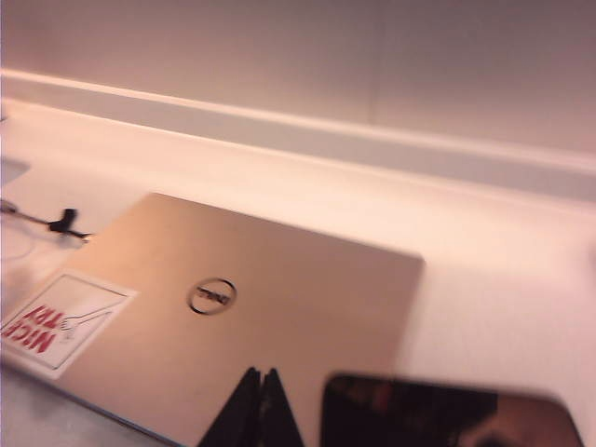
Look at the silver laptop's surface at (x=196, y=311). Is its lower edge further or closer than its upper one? Closer
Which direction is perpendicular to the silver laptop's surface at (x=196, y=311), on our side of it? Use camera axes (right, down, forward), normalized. (-0.06, -0.78, -0.63)
